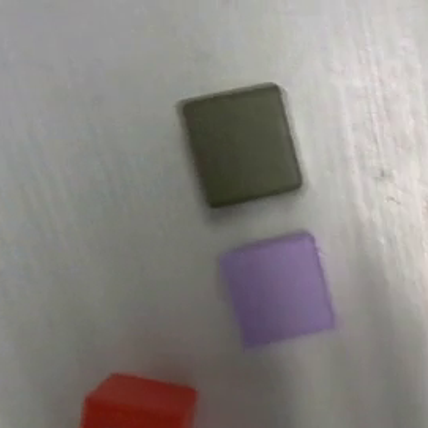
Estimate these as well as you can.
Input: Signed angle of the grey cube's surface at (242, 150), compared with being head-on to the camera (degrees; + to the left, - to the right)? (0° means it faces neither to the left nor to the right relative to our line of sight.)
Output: 5
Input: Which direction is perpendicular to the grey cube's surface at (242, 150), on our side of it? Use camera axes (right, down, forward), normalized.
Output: x=-0.14, y=0.03, z=-0.99
